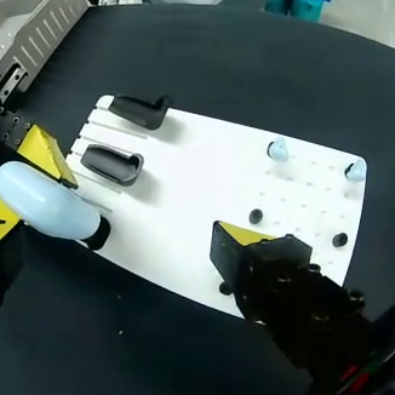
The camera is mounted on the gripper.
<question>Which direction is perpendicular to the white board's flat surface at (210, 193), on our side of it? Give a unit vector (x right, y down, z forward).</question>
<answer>[-0.10, -0.24, -0.96]</answer>
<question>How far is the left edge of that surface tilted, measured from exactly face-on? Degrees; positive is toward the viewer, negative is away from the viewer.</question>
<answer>-3</answer>
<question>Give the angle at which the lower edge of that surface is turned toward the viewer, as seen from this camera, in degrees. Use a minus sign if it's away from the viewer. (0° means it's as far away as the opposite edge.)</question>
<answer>15</answer>
